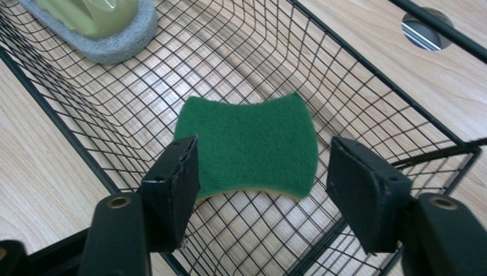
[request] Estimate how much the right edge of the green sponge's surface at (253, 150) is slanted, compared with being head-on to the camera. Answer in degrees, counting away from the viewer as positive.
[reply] -1
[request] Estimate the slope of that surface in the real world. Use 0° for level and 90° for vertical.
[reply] 6 degrees.
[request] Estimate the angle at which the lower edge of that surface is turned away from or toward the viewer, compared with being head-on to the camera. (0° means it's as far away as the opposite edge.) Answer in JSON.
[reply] {"direction": "toward", "degrees": 9}
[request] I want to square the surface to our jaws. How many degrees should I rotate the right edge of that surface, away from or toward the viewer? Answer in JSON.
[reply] {"turn": "away", "degrees": 4}
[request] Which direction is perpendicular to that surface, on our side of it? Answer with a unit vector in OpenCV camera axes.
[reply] [-0.06, -0.20, -0.98]
